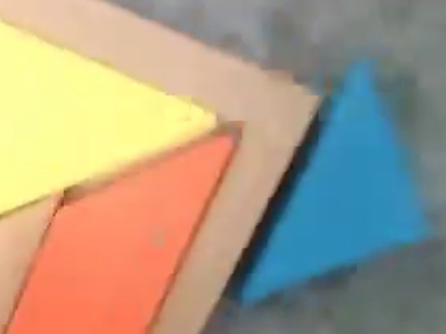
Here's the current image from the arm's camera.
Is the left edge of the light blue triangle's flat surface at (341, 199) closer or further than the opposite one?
closer

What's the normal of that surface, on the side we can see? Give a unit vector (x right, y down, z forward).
(0.19, -0.02, -0.98)

